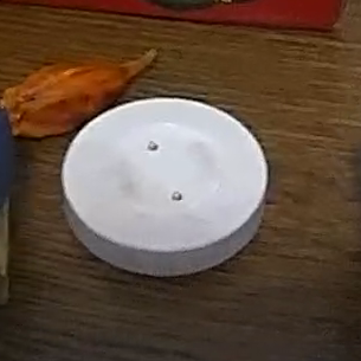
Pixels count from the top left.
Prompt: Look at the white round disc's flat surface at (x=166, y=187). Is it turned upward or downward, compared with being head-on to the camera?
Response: up

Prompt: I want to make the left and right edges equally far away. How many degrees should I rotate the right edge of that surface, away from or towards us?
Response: 0°

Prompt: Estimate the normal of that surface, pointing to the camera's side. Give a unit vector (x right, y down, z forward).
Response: x=0.01, y=-0.62, z=-0.78

